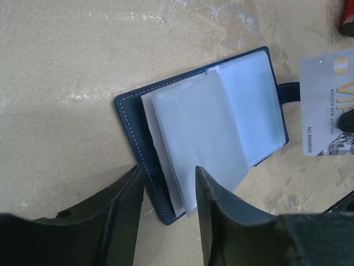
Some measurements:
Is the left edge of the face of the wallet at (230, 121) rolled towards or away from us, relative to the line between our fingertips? Towards.
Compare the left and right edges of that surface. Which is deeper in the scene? Right.
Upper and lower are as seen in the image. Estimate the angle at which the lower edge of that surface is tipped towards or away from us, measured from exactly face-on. 1° away.
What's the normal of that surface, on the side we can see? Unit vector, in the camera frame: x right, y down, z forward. x=0.49, y=0.05, z=-0.87
